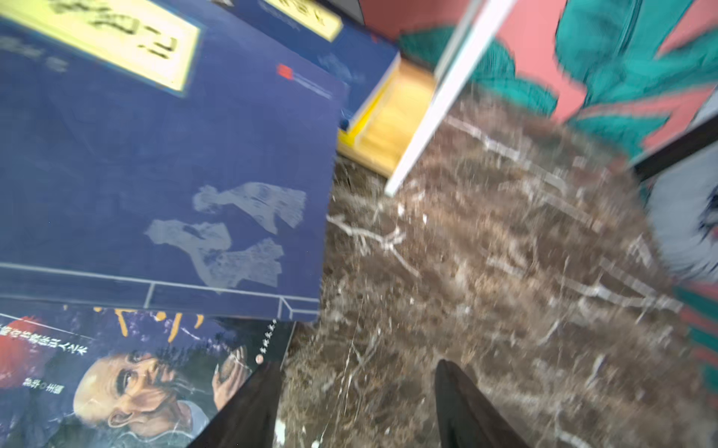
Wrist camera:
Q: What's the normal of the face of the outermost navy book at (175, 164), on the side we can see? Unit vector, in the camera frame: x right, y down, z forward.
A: (0.46, -0.23, -0.86)
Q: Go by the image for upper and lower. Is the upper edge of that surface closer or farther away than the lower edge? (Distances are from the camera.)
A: farther away
